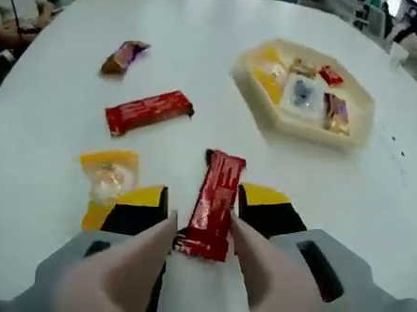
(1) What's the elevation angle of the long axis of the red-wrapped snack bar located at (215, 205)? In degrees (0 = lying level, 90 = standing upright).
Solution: 0°
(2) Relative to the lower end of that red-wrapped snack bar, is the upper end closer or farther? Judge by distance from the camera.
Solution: farther
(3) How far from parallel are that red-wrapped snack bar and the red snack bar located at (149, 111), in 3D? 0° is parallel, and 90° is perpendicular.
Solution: 49°
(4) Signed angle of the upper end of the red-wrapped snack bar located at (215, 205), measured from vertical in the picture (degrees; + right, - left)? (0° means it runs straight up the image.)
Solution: 14
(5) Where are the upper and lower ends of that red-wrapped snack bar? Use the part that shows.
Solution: (227, 152) and (201, 257)
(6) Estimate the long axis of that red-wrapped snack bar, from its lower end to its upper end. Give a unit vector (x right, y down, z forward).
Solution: (0.23, -0.82, 0.53)
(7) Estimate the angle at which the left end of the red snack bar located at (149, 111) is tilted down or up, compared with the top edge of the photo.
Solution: down by 15°
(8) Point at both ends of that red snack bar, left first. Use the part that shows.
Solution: (108, 122) and (190, 100)
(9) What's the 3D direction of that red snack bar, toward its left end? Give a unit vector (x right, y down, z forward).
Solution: (-0.88, 0.35, -0.32)
